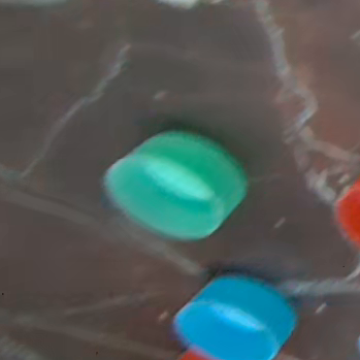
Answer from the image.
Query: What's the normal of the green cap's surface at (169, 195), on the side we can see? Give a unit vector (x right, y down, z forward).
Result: (-0.63, 0.62, -0.46)
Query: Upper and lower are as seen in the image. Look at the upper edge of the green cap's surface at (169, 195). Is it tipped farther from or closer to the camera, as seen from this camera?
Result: Closer.
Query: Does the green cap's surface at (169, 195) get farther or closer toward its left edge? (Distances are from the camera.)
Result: Farther.
